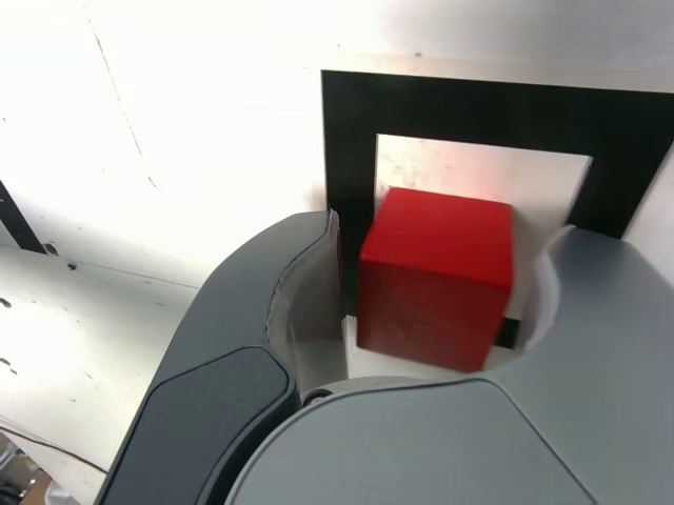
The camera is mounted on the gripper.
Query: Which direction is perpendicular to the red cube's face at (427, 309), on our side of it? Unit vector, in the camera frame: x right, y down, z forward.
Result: x=-0.29, y=0.58, z=-0.76
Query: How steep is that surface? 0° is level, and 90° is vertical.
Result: 3°
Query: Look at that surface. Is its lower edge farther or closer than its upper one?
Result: farther
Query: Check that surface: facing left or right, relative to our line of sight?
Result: left
